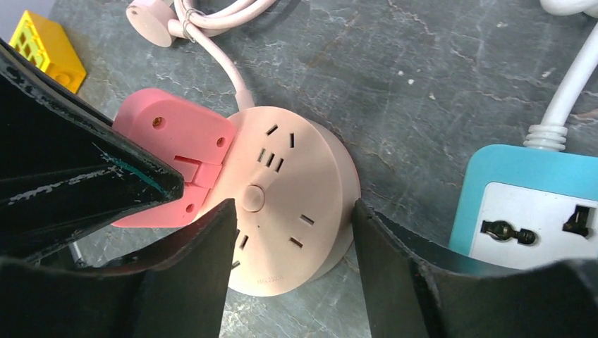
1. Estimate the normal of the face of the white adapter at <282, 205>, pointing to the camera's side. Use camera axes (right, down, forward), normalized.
x=-0.47, y=-0.10, z=-0.88
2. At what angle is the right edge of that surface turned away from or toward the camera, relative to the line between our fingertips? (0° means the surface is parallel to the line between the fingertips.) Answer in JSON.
{"direction": "toward", "degrees": 28}
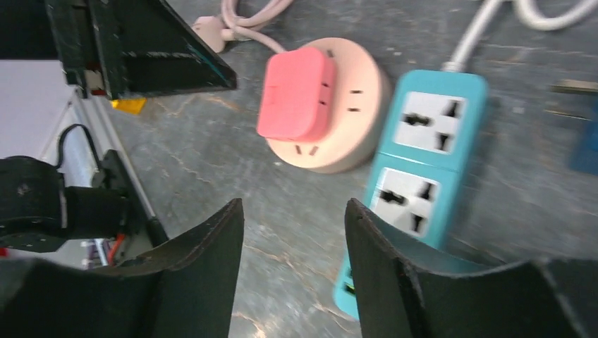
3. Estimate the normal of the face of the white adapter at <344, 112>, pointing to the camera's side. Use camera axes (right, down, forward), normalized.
x=-0.54, y=-0.14, z=-0.83
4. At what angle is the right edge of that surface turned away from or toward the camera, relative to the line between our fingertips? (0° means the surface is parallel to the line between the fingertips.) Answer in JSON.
{"direction": "toward", "degrees": 33}
